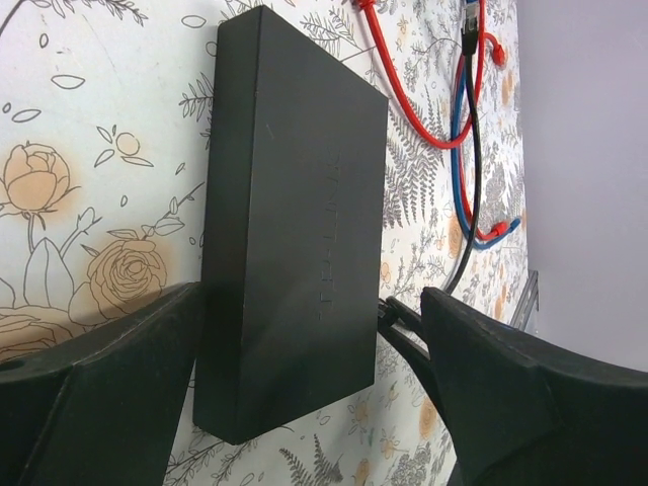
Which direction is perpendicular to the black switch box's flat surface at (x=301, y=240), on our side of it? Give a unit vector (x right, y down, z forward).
x=0.79, y=0.03, z=-0.61
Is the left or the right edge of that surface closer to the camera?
left
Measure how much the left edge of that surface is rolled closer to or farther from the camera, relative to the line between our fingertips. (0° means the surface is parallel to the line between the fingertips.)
closer by 52 degrees
